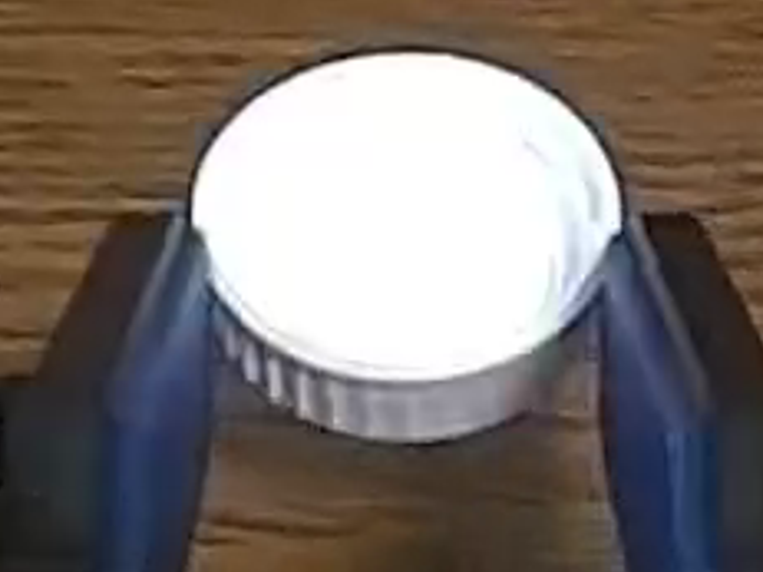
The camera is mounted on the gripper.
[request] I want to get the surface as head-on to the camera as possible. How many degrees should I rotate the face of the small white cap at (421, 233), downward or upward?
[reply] turn it 40 degrees down
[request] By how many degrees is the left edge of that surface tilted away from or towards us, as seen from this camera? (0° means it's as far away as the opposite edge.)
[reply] 2 degrees away
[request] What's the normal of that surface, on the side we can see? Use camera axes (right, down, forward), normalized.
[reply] [-0.03, -0.62, -0.78]
